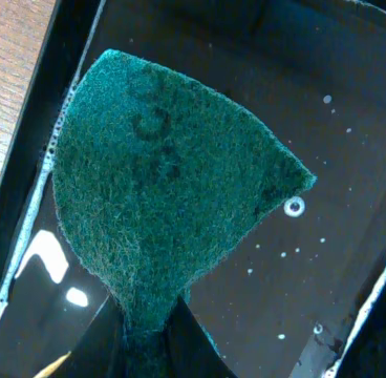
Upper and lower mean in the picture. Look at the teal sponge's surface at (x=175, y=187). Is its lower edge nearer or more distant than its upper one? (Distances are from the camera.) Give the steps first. Normal (right, down, forward): (0.23, -0.16, -0.96)
Result: Nearer.
